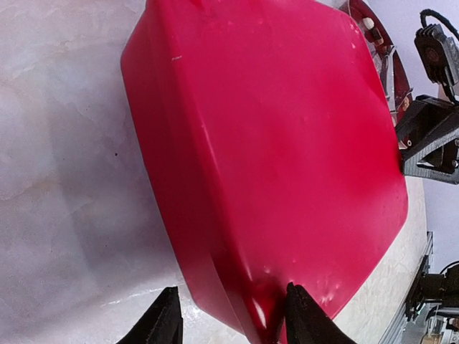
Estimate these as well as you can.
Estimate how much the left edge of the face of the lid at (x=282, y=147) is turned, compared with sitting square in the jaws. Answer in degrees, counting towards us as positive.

34

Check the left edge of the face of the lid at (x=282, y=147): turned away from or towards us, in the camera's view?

towards

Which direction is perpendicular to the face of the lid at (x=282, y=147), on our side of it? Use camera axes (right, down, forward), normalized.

[0.55, -0.12, -0.82]

